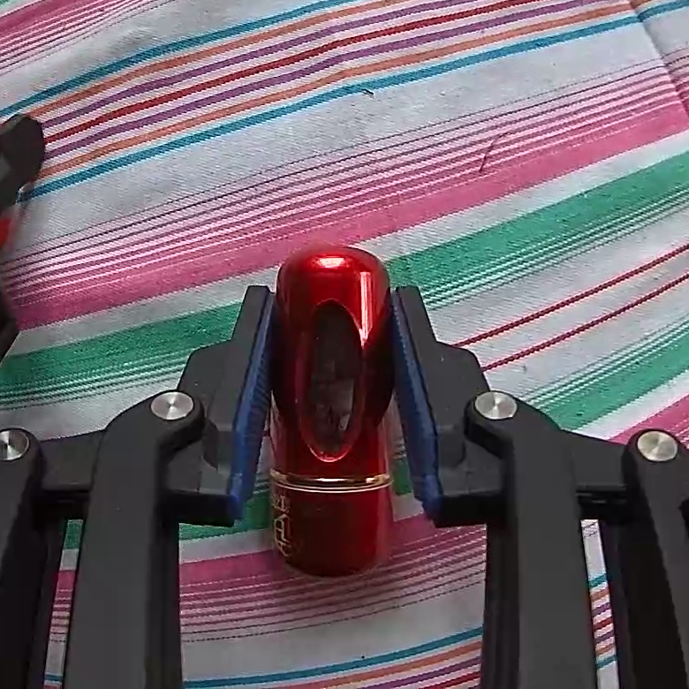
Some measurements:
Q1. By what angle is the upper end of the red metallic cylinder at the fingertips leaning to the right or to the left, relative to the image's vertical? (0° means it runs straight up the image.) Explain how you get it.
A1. Ends: upper (333, 247); lower (325, 575)
Result: 1° right

